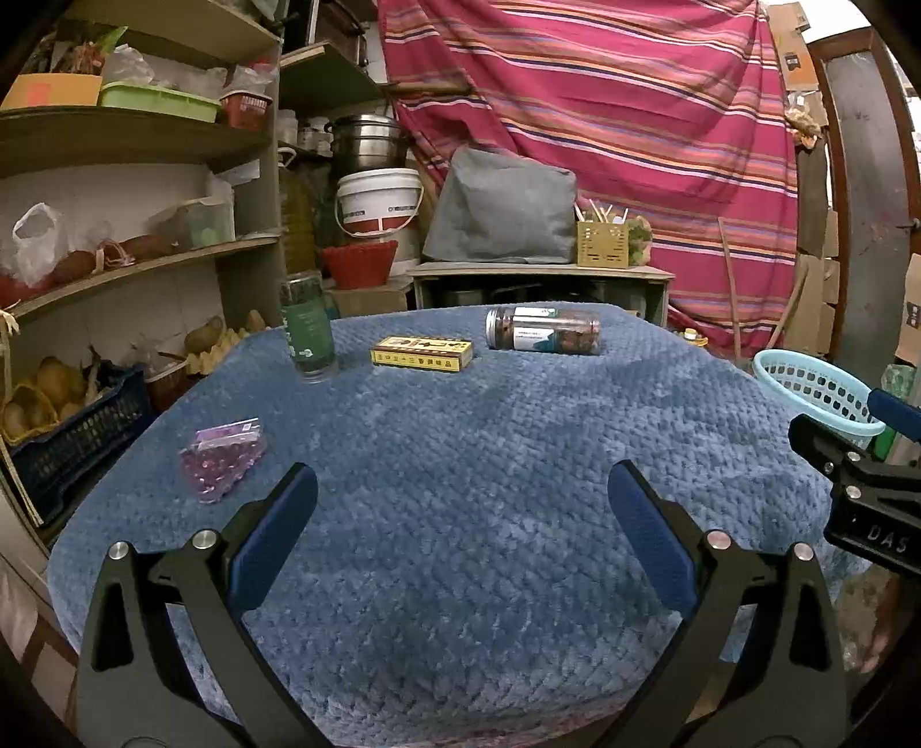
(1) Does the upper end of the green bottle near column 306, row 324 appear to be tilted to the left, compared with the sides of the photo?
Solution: yes
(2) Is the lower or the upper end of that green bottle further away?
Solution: lower
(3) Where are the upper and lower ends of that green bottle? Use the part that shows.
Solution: column 296, row 273 and column 318, row 374
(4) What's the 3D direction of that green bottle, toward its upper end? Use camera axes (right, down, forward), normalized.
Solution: [-0.07, -0.89, -0.46]
